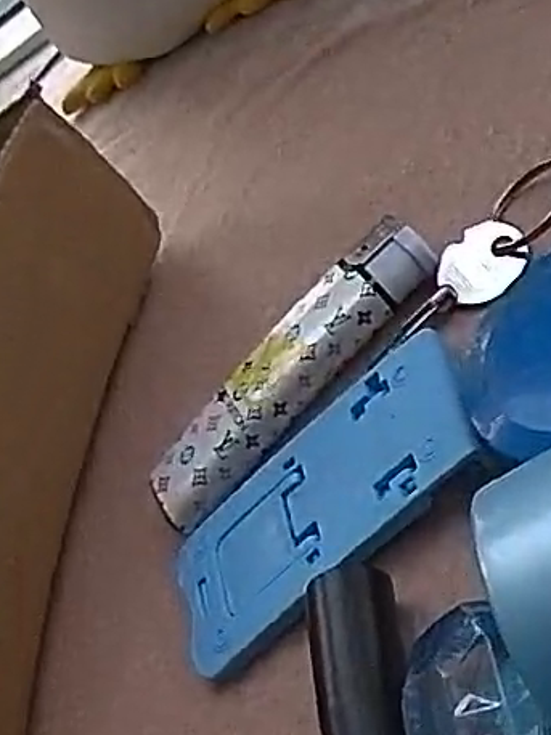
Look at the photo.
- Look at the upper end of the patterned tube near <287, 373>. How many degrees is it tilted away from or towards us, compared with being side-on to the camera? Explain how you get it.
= Ends: upper <421, 234>; lower <164, 521>
Axis, lower to upper (right, down, forward): (0.69, -0.72, -0.10)
Result: Towards by 5 degrees
